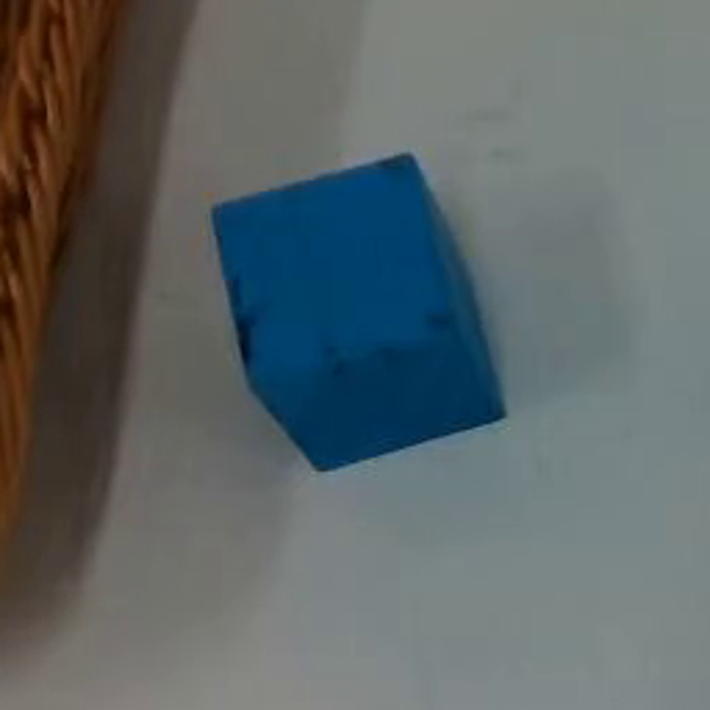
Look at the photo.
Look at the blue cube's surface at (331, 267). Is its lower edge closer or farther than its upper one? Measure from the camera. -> closer
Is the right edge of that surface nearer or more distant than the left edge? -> nearer
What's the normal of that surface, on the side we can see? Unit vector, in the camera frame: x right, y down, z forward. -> [-0.28, -0.48, -0.83]
